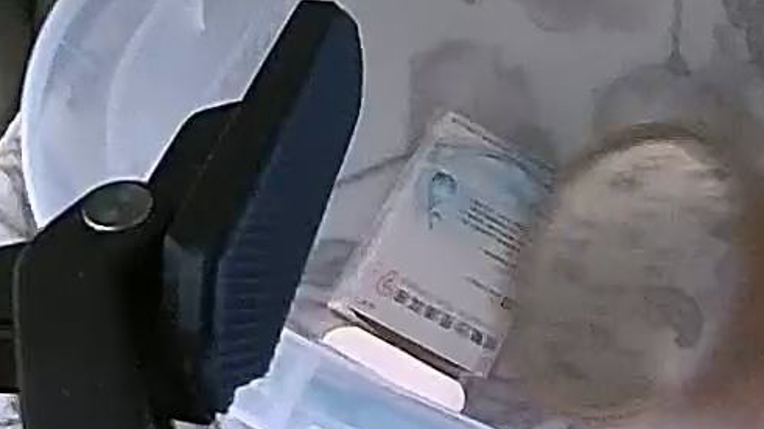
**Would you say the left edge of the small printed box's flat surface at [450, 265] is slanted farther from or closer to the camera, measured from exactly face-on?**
closer

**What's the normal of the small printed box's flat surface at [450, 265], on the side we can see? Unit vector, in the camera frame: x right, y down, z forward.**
[0.15, -0.11, -0.98]

